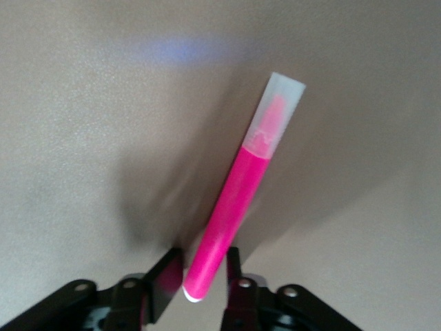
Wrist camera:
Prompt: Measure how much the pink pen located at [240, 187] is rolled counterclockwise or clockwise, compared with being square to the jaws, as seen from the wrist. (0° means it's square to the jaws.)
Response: CW by 24°.

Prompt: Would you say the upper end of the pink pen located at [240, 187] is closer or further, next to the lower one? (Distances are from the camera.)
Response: Closer.

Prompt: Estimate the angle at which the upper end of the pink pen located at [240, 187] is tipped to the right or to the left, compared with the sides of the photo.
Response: Right by 25°.

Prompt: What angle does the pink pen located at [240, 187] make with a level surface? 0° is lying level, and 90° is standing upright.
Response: 4°.

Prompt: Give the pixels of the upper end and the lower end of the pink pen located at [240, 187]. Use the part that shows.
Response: [291, 78] and [187, 299]

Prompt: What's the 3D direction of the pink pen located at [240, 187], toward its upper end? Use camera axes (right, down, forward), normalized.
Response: x=0.39, y=-0.88, z=-0.27

